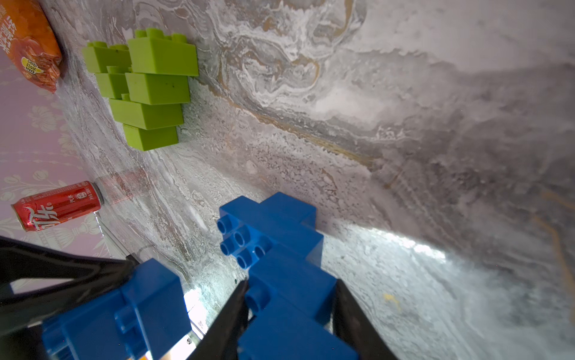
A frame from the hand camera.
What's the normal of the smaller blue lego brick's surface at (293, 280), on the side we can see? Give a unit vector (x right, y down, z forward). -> (0.05, -0.86, -0.51)
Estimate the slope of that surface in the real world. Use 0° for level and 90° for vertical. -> 85 degrees.
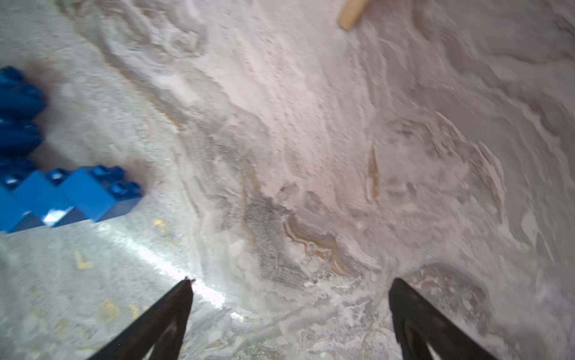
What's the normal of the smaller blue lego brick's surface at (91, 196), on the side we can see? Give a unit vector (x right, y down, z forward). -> (0.14, -0.01, -0.99)
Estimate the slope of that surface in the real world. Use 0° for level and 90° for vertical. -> 2 degrees.
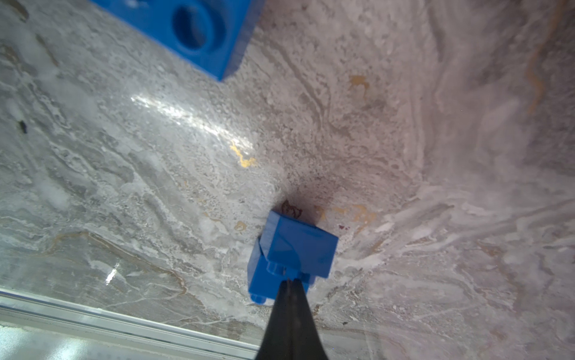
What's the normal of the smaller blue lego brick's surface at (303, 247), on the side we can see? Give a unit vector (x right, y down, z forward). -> (0.22, -0.13, -0.97)
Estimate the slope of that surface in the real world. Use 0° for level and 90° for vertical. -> 44 degrees.
